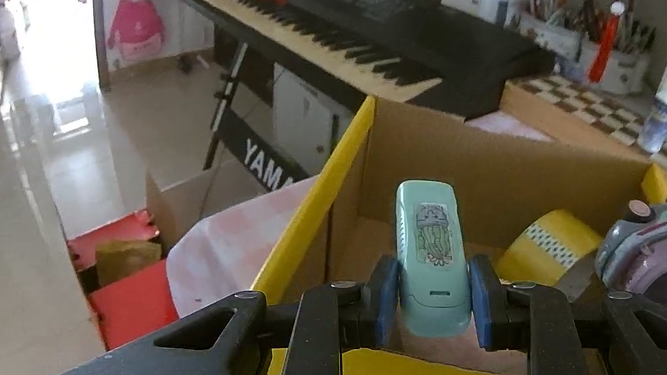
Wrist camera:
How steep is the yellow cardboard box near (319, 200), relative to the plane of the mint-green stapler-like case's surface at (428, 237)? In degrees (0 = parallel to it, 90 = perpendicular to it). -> 4°
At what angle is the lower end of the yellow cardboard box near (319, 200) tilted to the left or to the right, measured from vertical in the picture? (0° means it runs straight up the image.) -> 29° to the left
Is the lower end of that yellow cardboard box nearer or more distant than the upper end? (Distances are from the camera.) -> nearer
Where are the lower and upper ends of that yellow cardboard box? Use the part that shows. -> (265, 302) and (377, 99)
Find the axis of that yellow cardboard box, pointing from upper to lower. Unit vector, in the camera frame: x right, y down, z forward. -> x=-0.30, y=0.56, z=-0.77
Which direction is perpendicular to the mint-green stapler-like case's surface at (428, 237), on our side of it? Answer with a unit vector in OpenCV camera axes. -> x=-0.08, y=-0.77, z=-0.63
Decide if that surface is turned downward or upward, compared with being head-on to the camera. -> upward
